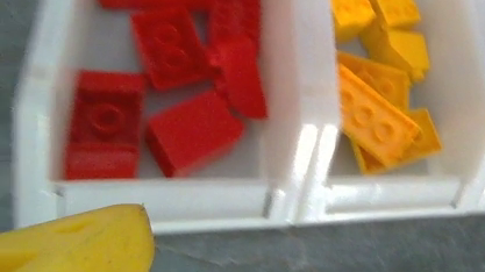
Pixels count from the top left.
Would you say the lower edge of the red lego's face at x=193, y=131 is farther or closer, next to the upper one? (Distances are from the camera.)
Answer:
Closer.
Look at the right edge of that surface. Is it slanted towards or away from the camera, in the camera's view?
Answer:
Away.
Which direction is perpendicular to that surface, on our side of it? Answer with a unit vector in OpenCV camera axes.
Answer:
x=0.26, y=-0.23, z=-0.94
